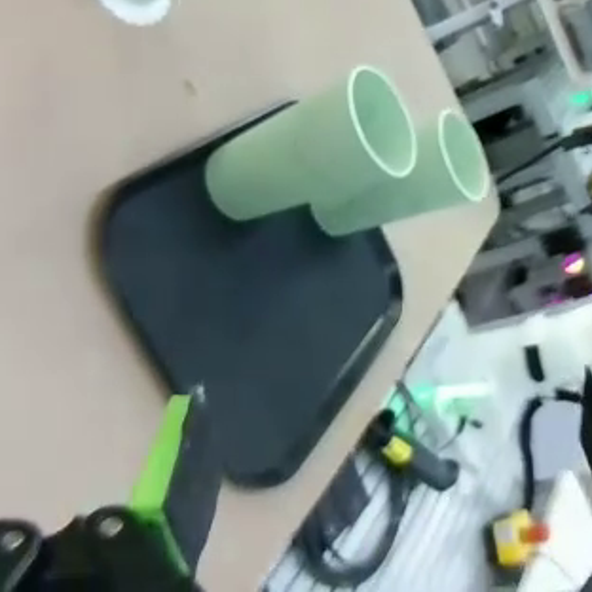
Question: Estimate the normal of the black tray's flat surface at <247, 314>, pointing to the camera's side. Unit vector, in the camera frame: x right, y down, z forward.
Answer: x=0.76, y=-0.21, z=-0.62

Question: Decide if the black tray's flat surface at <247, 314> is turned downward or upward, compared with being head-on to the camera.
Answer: Upward

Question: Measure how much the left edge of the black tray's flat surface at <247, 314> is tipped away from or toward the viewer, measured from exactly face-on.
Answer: 47 deg toward the viewer

